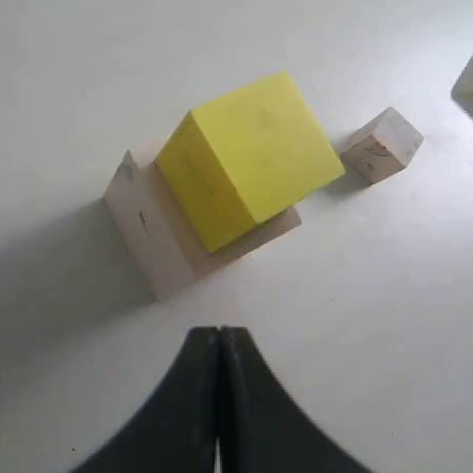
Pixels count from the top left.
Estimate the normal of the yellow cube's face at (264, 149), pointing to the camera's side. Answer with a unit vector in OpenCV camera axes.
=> (0.40, -0.27, -0.87)
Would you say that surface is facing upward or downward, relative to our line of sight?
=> Up
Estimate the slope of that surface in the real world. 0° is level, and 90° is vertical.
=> 0°
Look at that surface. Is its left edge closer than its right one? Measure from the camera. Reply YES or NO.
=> YES
